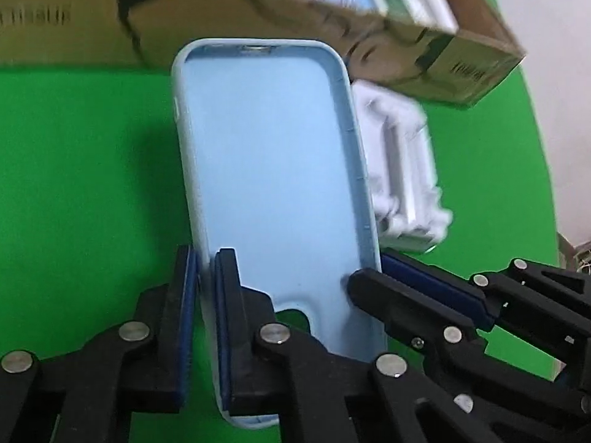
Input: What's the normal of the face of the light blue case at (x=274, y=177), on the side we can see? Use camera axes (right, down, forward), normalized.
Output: (0.44, 0.01, -0.90)
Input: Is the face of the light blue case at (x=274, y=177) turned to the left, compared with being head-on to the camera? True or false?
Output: False
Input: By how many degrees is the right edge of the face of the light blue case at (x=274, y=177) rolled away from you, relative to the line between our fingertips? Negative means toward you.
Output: 12
